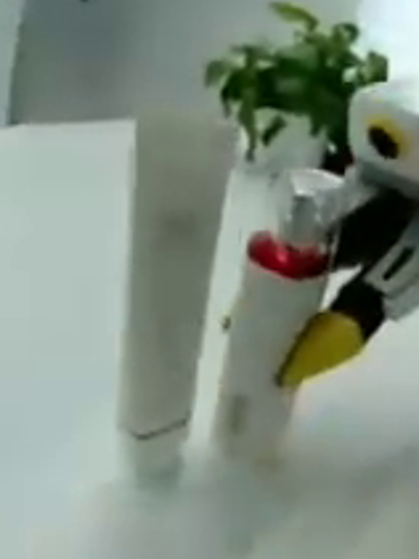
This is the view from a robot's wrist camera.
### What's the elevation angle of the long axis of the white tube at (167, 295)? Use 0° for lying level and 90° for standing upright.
87°

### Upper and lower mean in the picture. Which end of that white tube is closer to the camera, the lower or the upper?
upper

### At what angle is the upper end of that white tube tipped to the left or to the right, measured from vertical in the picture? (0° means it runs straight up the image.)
7° right

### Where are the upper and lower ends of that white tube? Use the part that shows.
(191, 115) and (150, 476)

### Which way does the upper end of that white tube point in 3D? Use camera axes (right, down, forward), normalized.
x=0.14, y=-0.93, z=-0.35

